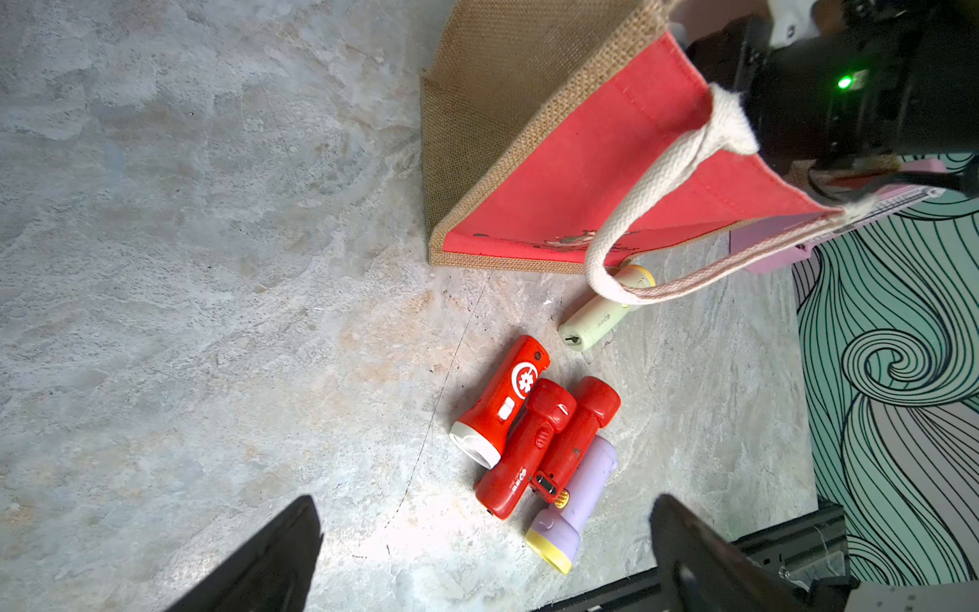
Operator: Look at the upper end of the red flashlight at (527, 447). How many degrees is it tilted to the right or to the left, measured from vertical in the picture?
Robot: 29 deg right
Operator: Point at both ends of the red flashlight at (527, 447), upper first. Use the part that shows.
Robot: (560, 386) and (491, 513)
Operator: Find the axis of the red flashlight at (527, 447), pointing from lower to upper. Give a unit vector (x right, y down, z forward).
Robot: [0.55, -0.77, 0.33]
